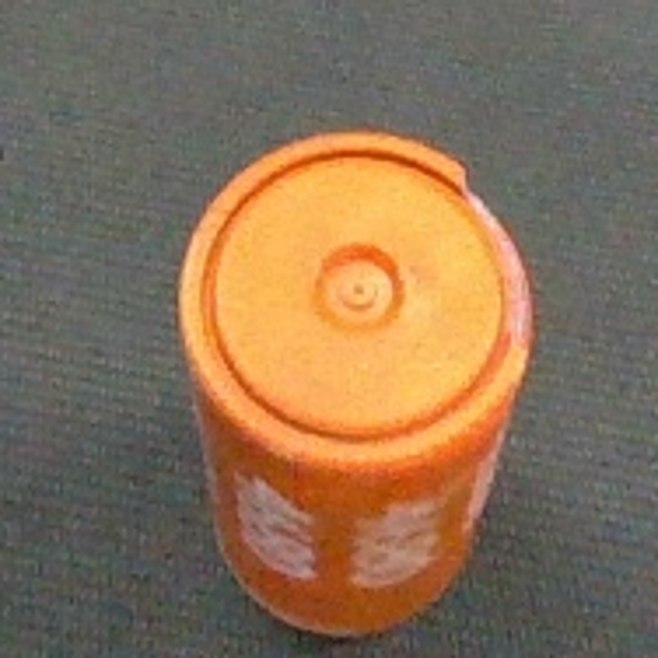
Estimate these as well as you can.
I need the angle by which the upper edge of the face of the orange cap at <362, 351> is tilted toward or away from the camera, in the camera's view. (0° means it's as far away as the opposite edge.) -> 23° away from the camera
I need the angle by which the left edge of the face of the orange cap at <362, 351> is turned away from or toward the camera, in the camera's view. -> 1° toward the camera
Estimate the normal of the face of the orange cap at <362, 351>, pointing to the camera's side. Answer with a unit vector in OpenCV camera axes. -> [-0.01, -0.40, -0.91]
